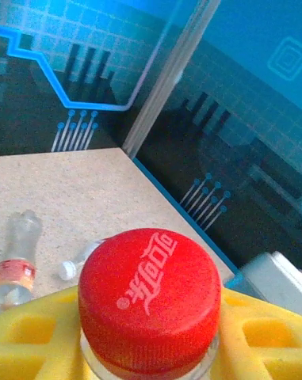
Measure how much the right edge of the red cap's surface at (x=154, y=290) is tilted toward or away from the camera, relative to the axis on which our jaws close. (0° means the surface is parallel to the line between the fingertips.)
4 degrees away.
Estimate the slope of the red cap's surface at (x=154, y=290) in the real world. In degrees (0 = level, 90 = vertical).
24 degrees.
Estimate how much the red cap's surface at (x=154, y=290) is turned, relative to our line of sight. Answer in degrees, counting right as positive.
5
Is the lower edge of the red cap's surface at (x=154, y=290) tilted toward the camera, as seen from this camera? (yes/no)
Yes.
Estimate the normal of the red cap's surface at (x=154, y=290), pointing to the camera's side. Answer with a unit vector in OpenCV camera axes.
[0.06, -0.78, -0.62]
